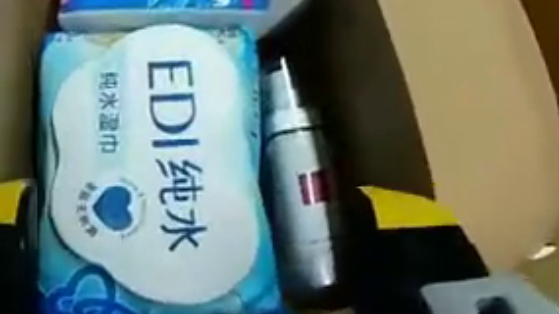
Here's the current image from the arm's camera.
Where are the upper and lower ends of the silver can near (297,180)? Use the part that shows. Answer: (277,61) and (311,298)
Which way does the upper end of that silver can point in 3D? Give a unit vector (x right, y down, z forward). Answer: x=-0.16, y=-0.97, z=0.17
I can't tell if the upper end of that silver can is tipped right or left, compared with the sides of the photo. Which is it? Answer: Left
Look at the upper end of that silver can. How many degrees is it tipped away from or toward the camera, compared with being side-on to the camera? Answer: 7 degrees away
